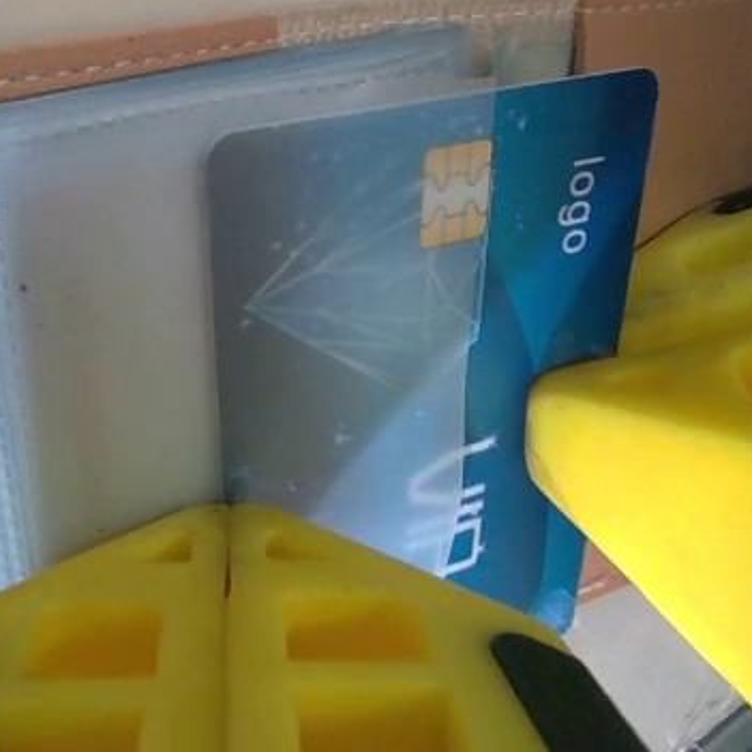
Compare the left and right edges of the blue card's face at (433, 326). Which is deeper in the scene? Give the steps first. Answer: Normal (right, down, forward): [0.53, 0.44, -0.73]
Result: right
